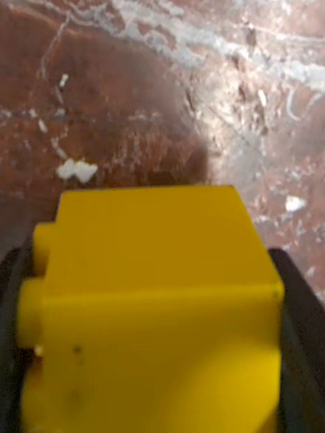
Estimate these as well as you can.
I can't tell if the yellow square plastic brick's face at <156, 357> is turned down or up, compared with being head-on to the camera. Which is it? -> down
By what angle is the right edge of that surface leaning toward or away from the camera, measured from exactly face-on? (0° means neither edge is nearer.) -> away by 7°
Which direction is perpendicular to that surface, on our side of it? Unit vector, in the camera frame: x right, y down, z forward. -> [0.11, 0.44, -0.89]
